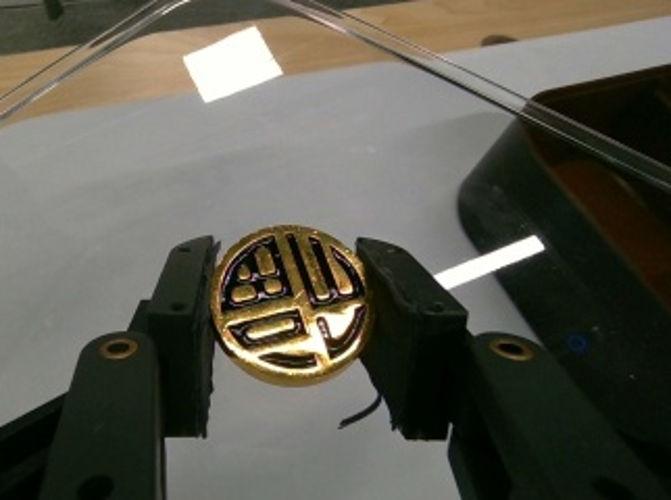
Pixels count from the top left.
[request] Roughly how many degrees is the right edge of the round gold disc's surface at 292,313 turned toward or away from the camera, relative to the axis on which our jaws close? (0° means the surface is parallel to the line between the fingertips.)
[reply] 1 degree toward.
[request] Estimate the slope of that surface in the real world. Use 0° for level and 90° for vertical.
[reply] 8 degrees.
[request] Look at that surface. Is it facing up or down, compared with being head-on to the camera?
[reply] Up.
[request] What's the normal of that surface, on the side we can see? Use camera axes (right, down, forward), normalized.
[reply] x=0.14, y=-0.56, z=-0.81
